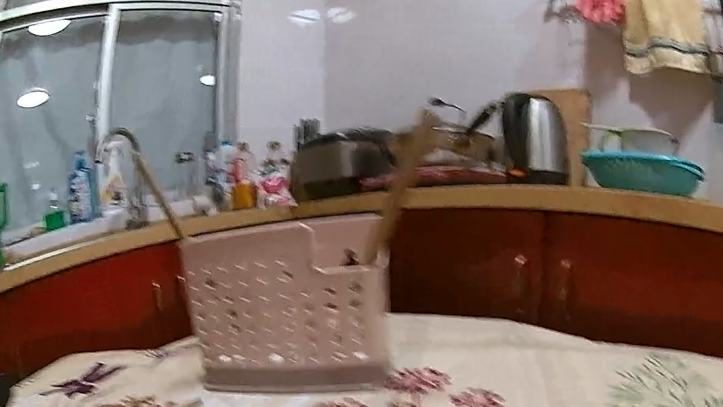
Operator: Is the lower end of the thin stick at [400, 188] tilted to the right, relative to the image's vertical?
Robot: no
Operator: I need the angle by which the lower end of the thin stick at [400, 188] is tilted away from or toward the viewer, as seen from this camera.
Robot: away by 26°
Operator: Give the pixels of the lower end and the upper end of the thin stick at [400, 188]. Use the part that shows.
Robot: [370, 267] and [432, 112]
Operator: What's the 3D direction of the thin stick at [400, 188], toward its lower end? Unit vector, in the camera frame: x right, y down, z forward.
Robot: x=-0.26, y=0.84, z=0.47
